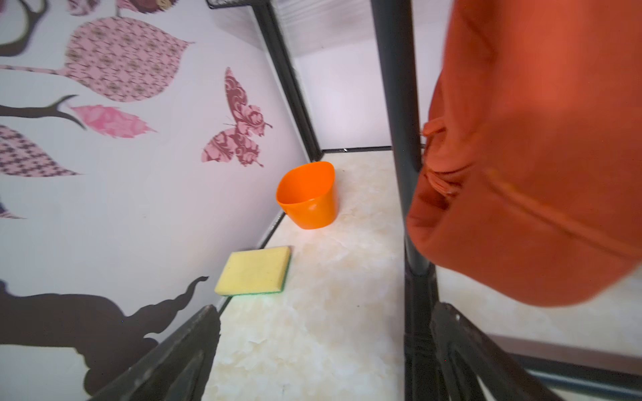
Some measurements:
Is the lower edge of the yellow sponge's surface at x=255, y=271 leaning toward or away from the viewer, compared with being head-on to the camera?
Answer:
toward
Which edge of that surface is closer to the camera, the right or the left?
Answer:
right
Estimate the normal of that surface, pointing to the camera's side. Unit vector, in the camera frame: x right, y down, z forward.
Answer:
(-0.30, -0.70, -0.65)
